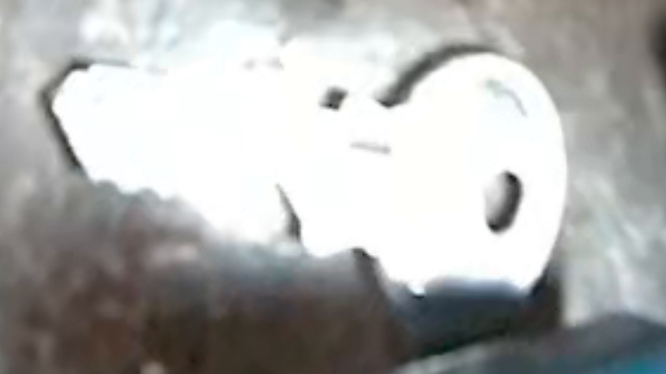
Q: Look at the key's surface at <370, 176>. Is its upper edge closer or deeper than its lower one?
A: Closer.
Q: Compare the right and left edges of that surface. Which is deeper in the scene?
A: Right.
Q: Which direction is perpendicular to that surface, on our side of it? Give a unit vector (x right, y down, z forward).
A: [0.49, 0.20, -0.85]
